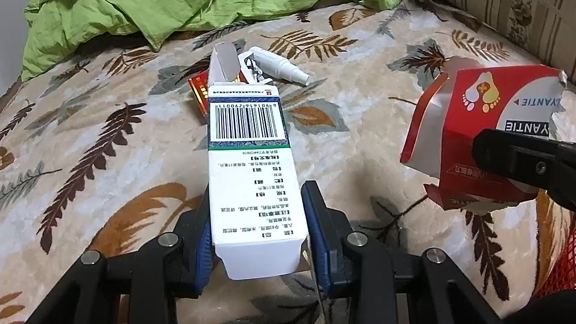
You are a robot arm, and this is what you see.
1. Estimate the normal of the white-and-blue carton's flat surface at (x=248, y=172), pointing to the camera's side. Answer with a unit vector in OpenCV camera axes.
x=0.21, y=-0.49, z=-0.84
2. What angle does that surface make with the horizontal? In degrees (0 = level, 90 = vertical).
20°.
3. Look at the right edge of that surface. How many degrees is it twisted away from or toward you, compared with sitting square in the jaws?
Away by 7°.
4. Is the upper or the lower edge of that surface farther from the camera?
Upper.
